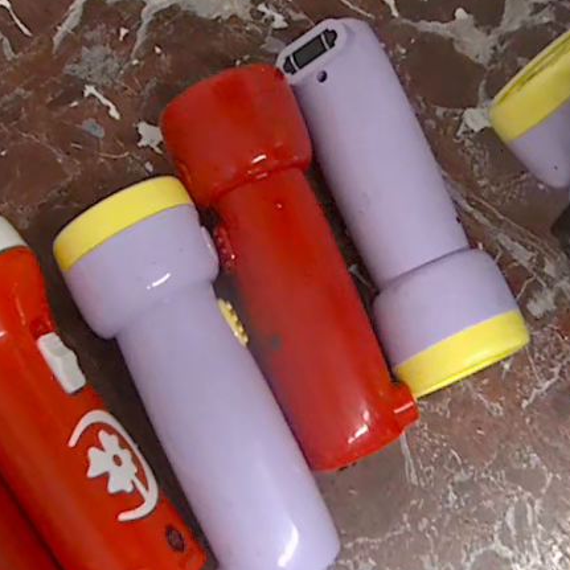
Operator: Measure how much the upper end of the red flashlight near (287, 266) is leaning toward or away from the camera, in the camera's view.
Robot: Away by 5°
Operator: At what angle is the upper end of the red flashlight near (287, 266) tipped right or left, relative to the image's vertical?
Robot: Left by 20°
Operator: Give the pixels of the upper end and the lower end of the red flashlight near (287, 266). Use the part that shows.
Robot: (216, 75) and (359, 460)
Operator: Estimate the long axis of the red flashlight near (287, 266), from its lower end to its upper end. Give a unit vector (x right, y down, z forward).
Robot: (-0.37, -0.93, 0.06)
